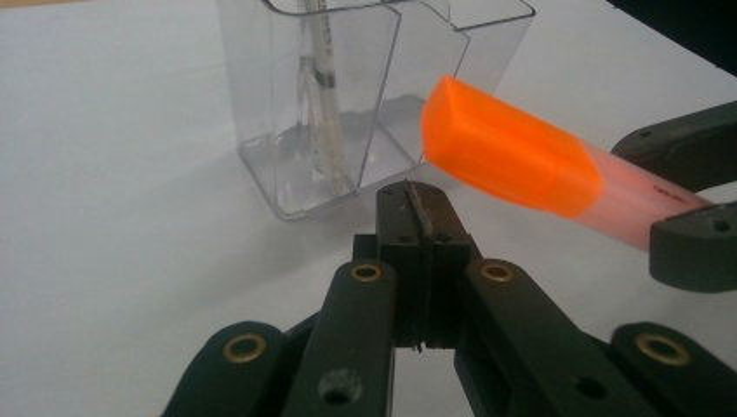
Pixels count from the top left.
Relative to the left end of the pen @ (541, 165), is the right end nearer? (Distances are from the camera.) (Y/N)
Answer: N
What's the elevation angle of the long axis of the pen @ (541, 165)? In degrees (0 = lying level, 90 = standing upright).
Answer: 13°.
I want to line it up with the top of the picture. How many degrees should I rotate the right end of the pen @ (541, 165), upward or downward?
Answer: Turn it up by 24°.
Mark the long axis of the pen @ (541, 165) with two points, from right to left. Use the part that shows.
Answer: (689, 231) and (422, 112)
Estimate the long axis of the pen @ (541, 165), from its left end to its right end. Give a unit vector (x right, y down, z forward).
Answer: x=0.92, y=0.33, z=0.22
